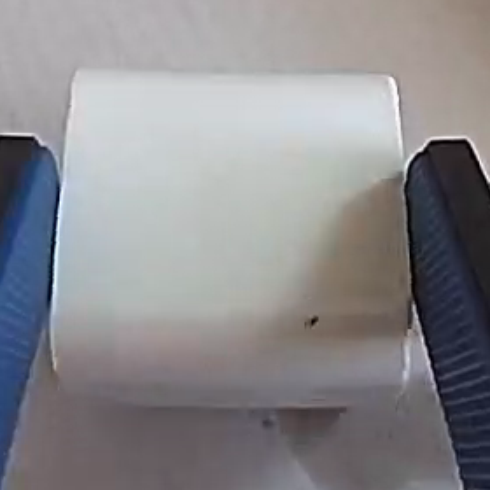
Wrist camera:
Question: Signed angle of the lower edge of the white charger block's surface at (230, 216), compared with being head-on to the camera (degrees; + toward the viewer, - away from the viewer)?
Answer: 19

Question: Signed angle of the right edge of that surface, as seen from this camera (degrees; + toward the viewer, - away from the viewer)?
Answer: 1

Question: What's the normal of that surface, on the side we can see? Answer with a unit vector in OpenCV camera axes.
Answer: [0.00, -0.30, -0.95]

